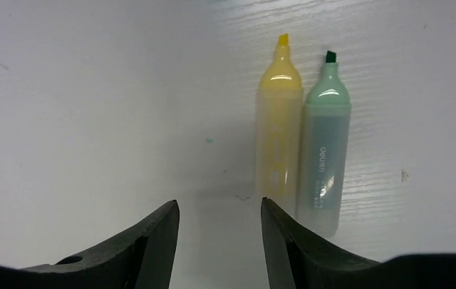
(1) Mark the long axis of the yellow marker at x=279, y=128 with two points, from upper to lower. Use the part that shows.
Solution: x=283, y=33 and x=274, y=215
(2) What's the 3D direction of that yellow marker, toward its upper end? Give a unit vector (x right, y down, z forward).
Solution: x=-0.01, y=-0.96, z=-0.28
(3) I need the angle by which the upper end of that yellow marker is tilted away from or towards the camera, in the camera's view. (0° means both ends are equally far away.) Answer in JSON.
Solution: {"direction": "towards", "degrees": 14}
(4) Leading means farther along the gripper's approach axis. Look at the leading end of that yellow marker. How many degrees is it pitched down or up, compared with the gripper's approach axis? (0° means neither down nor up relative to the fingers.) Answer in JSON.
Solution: {"direction": "up", "degrees": 61}
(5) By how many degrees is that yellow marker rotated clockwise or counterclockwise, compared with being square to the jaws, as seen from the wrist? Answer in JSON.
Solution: {"direction": "none", "degrees": 0}
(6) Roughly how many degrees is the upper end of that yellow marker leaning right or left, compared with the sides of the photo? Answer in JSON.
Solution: {"direction": "right", "degrees": 3}
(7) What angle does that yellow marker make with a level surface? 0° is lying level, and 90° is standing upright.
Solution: 3°
